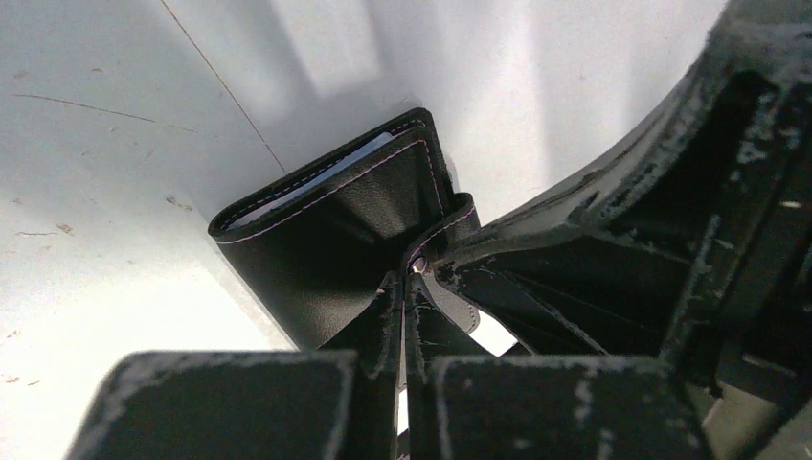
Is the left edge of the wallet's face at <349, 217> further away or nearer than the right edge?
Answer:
Nearer
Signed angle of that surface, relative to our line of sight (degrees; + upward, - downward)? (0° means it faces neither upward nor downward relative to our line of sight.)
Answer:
-22
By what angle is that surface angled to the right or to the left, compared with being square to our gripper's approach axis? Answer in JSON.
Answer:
{"direction": "right", "degrees": 34}
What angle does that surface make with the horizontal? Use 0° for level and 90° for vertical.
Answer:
6 degrees
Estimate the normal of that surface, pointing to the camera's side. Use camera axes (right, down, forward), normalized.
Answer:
(0.51, 0.37, -0.77)
